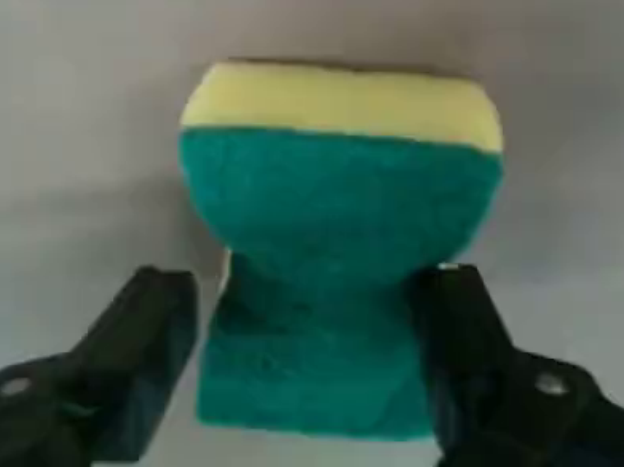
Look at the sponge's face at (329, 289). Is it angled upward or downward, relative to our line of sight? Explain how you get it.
Normal (right, down, forward): (-0.10, 0.66, -0.74)
Result: Downward.
